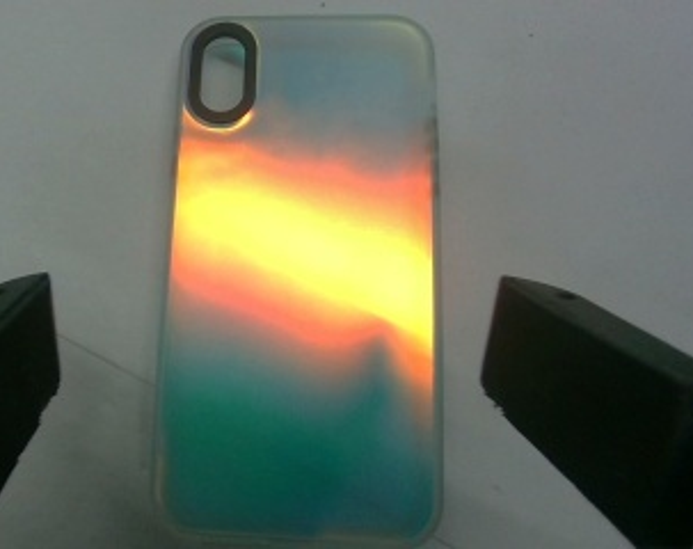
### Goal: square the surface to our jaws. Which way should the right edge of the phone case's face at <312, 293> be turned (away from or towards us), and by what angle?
Turn it away from us by 3°.

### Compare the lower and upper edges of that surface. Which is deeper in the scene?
The upper edge.

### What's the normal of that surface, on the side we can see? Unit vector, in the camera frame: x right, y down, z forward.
x=0.19, y=-0.19, z=-0.96

